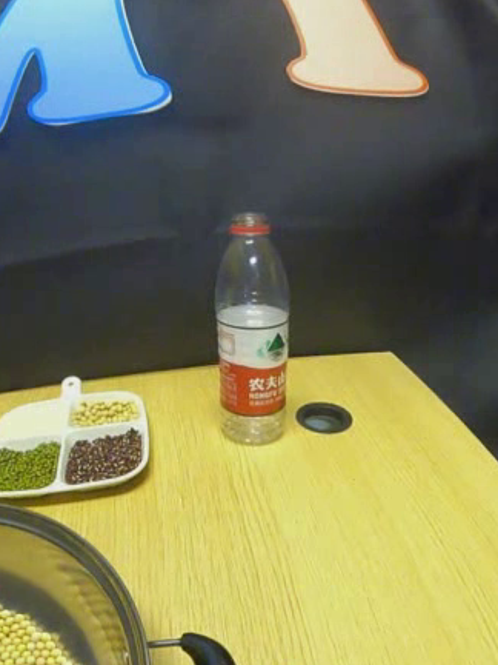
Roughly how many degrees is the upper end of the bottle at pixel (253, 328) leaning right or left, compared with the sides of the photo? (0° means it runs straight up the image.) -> left by 1 degree
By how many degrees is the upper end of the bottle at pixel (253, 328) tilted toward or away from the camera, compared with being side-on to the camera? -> toward the camera by 11 degrees
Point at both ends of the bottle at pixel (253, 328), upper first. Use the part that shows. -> (249, 213) and (251, 443)
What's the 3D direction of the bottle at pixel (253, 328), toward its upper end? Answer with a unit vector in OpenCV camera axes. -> (0.01, -0.98, -0.18)
